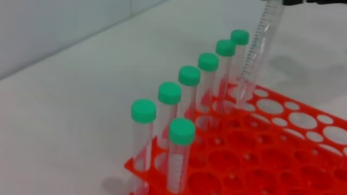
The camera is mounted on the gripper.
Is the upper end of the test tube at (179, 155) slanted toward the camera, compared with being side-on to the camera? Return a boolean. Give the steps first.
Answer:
Ends: upper (183, 118); lower (174, 193)
Axis, lower to upper (right, down, forward): x=0.08, y=-0.77, z=-0.63
Result: True
